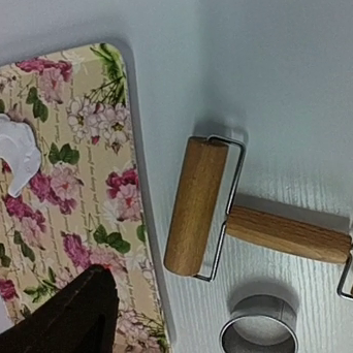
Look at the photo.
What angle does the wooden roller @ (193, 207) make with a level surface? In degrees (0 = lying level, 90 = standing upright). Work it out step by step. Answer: Ends: upper (206, 139); lower (181, 275)
Axis, lower to upper (right, down, forward): (0.18, -0.95, -0.25)
Up: (-0.36, 0.19, -0.91)
Result: 1°
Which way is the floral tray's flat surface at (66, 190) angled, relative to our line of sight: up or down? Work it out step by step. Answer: Normal (right, down, forward): (-0.35, 0.19, -0.92)
Result: down
